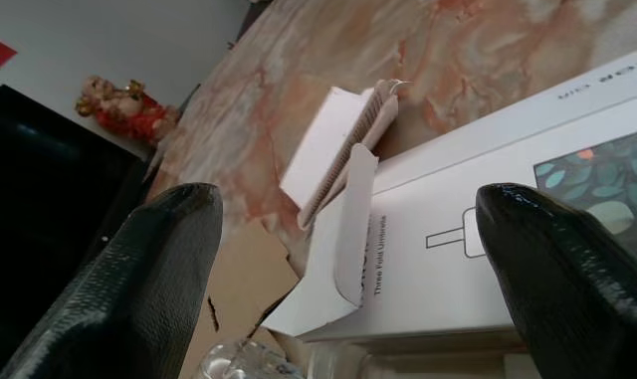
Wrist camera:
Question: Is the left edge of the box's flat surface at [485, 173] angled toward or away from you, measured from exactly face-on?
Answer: Away

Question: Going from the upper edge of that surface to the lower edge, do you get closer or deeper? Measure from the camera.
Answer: Closer

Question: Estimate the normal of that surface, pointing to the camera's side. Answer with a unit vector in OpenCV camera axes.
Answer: x=-0.67, y=-0.59, z=-0.46

